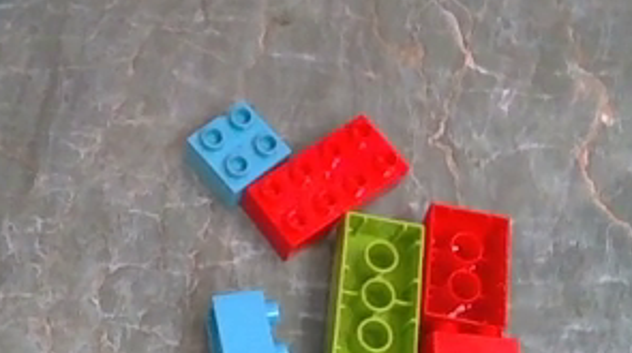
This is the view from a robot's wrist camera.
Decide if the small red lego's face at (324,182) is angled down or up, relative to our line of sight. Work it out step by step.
Normal (right, down, forward): x=0.19, y=-0.40, z=-0.90
Result: up

